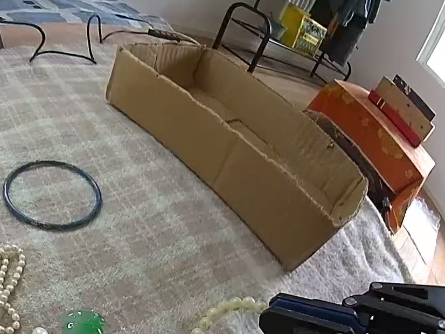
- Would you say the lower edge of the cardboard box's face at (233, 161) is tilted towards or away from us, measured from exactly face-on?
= away
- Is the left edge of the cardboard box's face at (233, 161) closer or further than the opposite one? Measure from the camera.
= further
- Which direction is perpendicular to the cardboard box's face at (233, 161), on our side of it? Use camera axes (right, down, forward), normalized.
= [-0.55, 0.32, -0.78]
